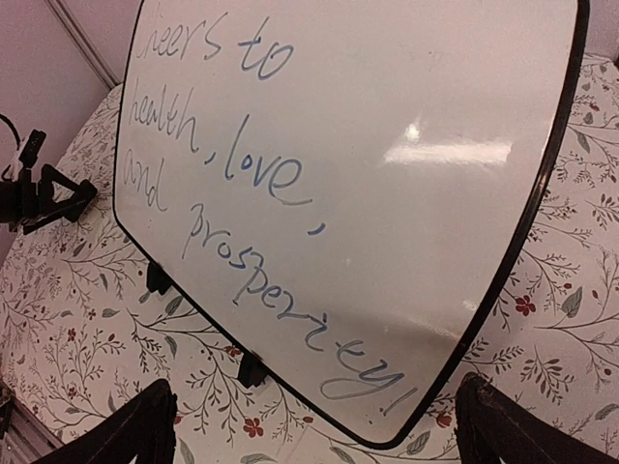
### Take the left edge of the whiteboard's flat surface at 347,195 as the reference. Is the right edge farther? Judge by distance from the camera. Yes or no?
No.

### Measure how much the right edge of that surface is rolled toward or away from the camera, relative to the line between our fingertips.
37 degrees toward.

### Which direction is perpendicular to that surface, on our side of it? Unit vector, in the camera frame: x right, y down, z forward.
x=-0.61, y=0.16, z=-0.78

